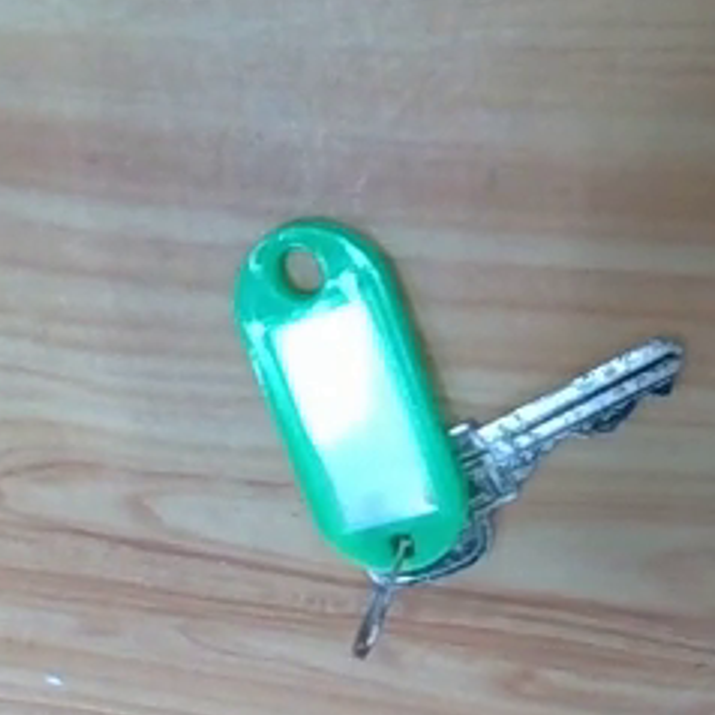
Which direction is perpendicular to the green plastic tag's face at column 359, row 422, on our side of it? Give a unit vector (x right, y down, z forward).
[-0.23, 0.31, -0.92]
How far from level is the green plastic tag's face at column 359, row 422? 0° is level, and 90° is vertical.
3 deg.
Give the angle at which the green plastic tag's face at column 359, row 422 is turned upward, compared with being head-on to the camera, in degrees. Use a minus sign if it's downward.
-22
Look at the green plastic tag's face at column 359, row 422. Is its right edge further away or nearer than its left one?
Nearer.
